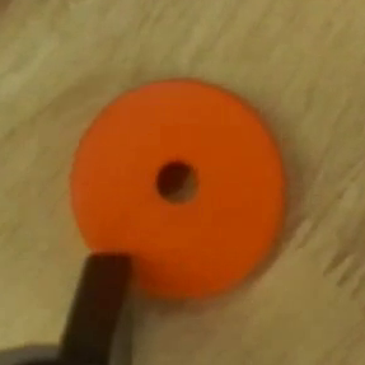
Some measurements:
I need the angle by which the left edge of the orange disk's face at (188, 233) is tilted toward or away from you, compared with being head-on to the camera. 0°.
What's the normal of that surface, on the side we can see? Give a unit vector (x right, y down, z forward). (-0.01, -0.04, -1.00)
